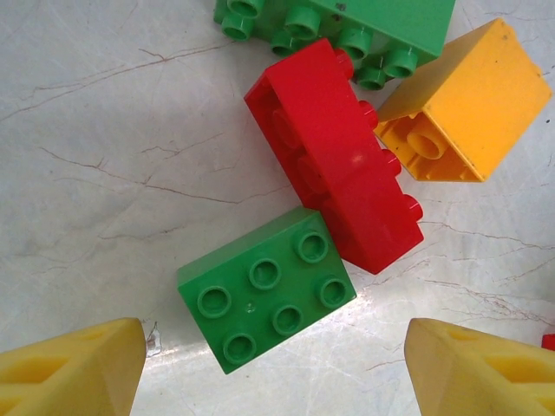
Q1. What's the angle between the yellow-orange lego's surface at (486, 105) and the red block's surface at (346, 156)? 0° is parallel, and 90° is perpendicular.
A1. 2°

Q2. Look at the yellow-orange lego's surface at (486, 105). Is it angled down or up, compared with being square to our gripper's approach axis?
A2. Up

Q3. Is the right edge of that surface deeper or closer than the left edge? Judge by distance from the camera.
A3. Deeper

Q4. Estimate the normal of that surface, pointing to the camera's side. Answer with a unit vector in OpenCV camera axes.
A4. [0.26, 0.08, -0.96]

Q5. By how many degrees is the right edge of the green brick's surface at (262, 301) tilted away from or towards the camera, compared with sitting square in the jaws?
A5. Away from the camera by 14°

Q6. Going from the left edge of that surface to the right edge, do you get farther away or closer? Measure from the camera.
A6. Farther away

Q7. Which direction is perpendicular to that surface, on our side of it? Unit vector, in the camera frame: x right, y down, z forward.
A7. [0.26, 0.07, -0.96]

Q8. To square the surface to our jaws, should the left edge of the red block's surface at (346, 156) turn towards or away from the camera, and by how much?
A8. Turn it away from the camera by 13°

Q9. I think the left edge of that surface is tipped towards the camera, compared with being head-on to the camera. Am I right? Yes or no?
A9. Yes

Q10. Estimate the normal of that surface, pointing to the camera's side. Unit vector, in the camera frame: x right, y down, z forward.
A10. [0.25, 0.10, -0.96]

